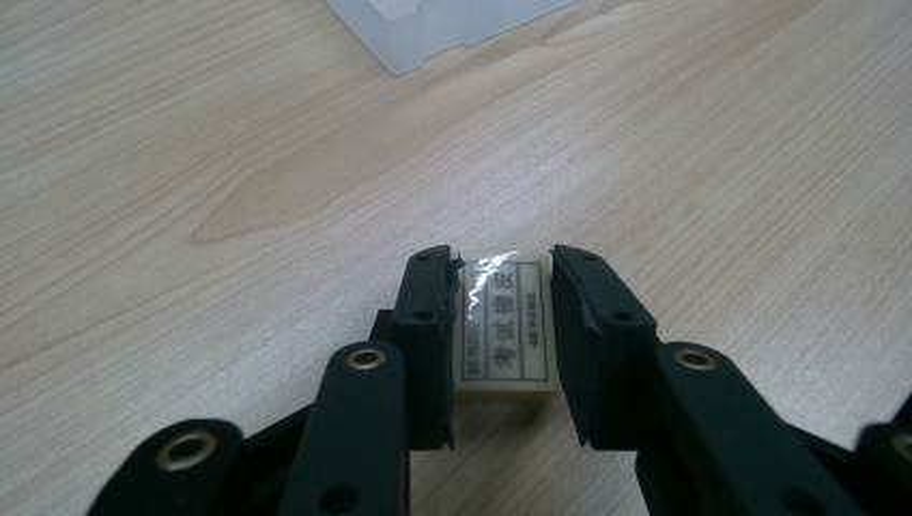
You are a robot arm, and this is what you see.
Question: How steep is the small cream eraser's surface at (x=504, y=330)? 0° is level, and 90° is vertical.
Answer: 3°

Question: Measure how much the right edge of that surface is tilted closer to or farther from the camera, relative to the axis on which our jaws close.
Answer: 2° farther from the camera

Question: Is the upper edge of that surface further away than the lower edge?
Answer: yep

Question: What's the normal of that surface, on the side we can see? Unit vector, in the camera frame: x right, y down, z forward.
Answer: x=0.04, y=-0.52, z=-0.86

